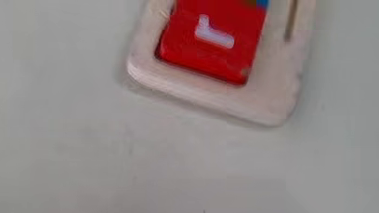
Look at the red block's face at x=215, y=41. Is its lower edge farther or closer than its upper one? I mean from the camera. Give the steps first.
Normal (right, down, forward): x=0.18, y=-0.51, z=-0.84
Result: Closer.

